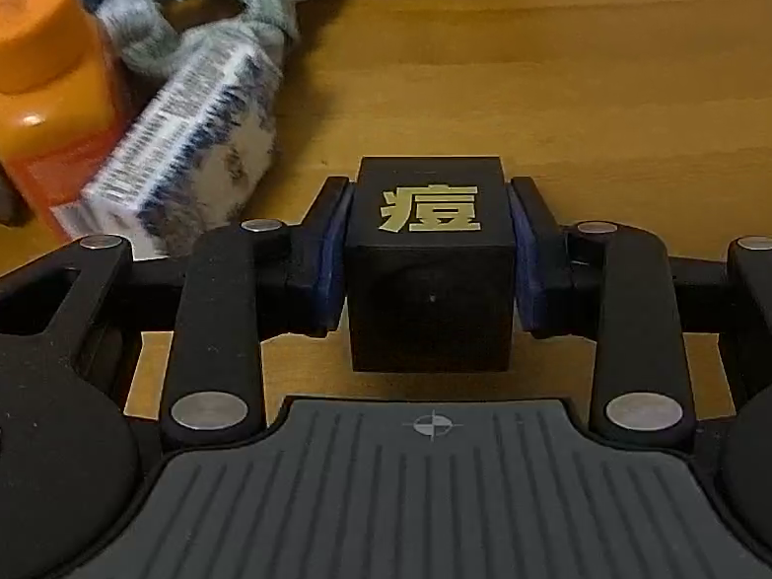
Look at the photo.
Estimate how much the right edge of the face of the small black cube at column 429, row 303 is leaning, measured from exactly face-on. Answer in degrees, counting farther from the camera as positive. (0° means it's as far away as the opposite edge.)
-1
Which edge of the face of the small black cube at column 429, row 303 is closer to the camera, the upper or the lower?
the upper edge
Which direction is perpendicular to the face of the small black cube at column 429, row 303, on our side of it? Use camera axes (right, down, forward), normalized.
x=-0.06, y=0.63, z=-0.77
